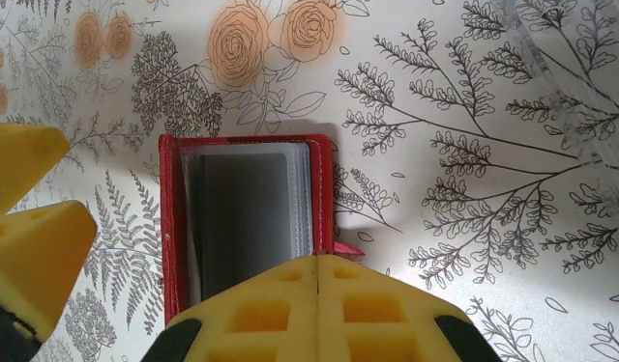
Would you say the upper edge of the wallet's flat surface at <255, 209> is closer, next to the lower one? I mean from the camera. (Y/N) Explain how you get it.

Normal (right, down, forward): (-0.42, 0.15, -0.89)
Result: Y

